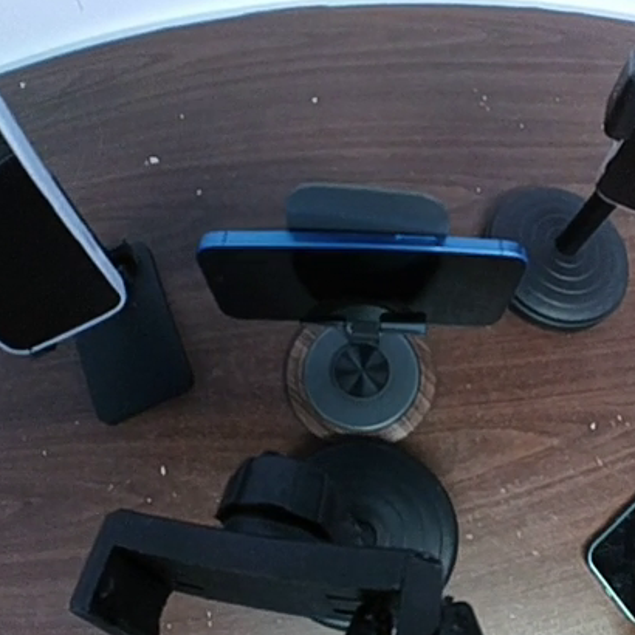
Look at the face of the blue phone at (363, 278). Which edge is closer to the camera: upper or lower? The upper edge
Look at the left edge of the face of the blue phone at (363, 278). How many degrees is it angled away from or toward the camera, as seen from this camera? Away from the camera by 4°
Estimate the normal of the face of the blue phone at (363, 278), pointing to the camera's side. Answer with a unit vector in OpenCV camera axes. (-0.07, 0.89, -0.46)
